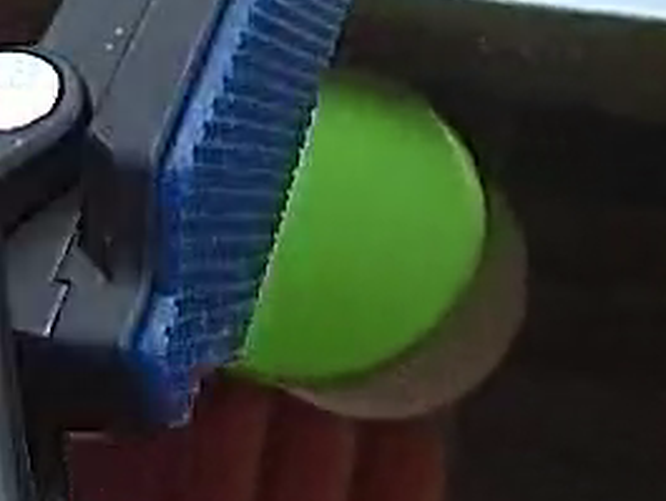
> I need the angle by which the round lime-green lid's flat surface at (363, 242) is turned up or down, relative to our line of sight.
up by 13 degrees
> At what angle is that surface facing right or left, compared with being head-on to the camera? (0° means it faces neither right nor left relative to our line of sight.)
left by 14 degrees
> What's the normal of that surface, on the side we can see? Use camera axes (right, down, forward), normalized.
x=-0.26, y=-0.21, z=-0.94
